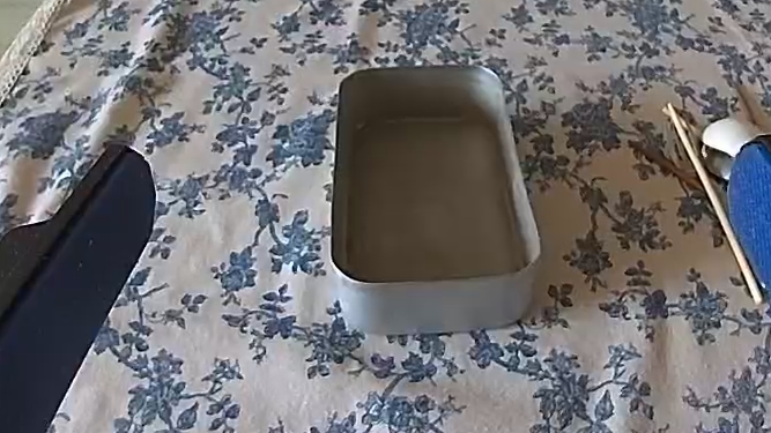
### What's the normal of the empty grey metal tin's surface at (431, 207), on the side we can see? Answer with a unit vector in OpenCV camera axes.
[-0.05, -0.67, -0.74]

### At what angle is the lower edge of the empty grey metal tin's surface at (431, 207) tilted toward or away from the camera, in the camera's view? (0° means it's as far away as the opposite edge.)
Toward by 43 deg

